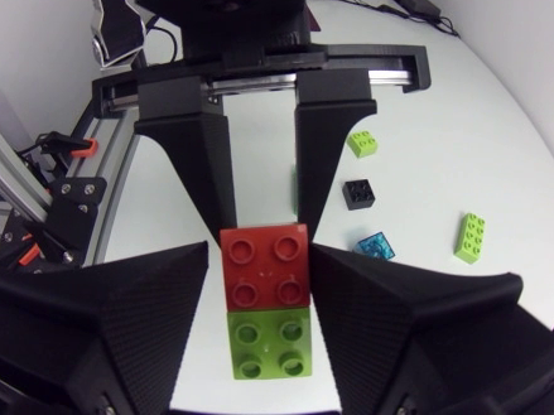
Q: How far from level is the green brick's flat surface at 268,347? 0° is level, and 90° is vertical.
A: 24°
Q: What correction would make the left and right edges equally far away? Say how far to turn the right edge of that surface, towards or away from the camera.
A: turn it towards the camera by 2°
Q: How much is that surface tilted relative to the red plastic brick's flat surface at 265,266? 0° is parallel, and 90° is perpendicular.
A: 3°
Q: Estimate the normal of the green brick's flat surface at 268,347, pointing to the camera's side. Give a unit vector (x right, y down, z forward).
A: (0.06, -0.12, -0.99)
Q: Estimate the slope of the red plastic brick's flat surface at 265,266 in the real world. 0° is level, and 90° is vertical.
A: 26°
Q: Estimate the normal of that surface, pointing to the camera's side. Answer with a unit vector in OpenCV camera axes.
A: (0.03, -0.09, -1.00)
